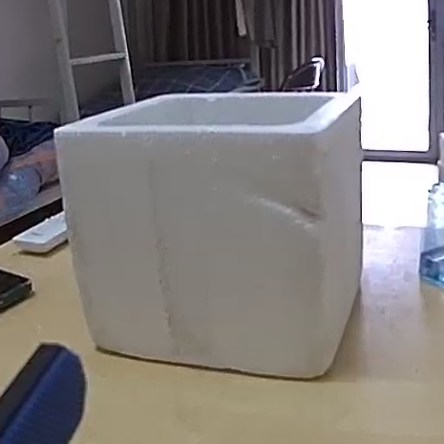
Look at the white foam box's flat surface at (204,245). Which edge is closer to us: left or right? The right edge.
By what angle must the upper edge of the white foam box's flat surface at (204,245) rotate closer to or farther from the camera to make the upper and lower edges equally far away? Turn it 24° farther from the camera.
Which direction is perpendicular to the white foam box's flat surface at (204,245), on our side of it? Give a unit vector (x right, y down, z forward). (-0.34, 0.34, -0.88)
